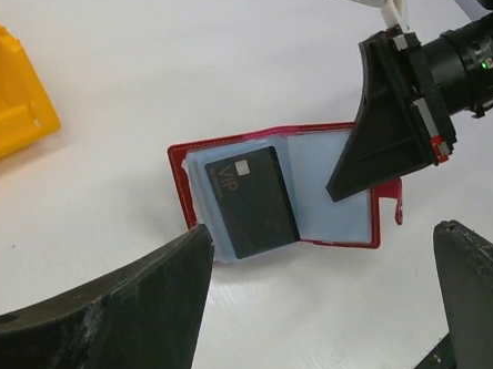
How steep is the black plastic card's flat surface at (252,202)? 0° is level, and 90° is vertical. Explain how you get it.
Normal (right, down, forward): x=0.02, y=0.31, z=-0.95
Up: x=0.26, y=-0.45, z=-0.85
Result: 48°.
